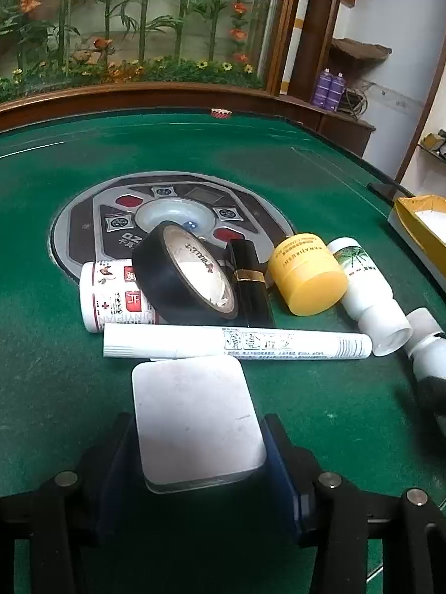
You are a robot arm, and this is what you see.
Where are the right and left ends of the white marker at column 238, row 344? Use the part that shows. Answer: column 373, row 347 and column 103, row 340
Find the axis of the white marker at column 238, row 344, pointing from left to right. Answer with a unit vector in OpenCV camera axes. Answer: x=0.92, y=0.08, z=0.39
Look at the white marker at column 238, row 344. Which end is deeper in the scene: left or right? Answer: the right end
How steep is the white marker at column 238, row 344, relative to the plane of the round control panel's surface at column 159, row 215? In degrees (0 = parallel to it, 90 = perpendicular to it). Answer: 10 deg
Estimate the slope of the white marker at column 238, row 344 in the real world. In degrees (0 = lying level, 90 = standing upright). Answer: 9 deg
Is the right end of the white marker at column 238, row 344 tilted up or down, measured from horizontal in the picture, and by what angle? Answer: 1 deg down
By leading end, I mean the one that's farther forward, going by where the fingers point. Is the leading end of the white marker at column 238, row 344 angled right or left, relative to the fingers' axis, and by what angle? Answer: 73 deg right
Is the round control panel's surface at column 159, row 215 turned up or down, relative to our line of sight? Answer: up
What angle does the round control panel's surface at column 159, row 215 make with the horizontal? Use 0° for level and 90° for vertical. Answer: 0 deg
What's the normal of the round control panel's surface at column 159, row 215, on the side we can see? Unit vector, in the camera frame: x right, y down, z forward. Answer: x=0.17, y=-0.69, z=-0.70
